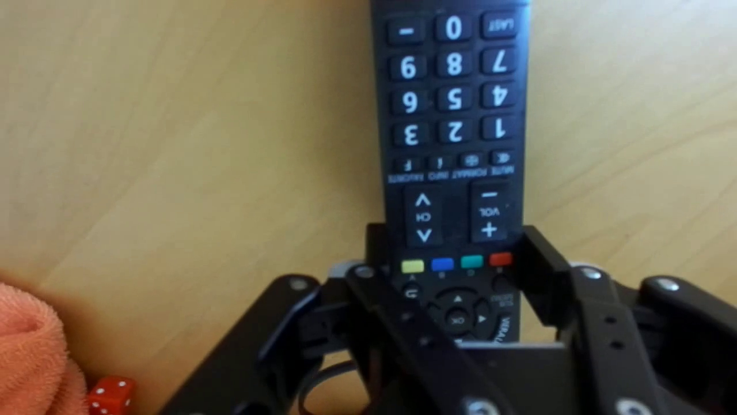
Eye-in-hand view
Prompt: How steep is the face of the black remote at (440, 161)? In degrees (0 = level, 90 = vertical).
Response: 5 degrees

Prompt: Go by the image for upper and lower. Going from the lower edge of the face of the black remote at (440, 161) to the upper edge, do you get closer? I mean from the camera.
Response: yes

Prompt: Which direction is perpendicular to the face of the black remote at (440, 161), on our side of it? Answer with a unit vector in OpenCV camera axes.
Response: [-0.02, 0.29, -0.96]

